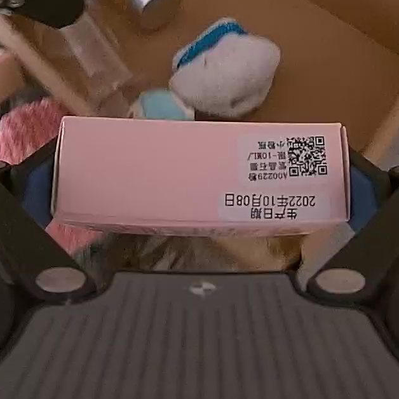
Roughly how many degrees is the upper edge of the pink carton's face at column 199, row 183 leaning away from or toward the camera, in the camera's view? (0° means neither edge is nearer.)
Away by 6°.
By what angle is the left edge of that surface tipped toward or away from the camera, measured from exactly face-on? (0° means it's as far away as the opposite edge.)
Toward by 1°.
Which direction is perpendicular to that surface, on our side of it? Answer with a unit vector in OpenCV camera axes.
x=0.02, y=-0.08, z=-1.00
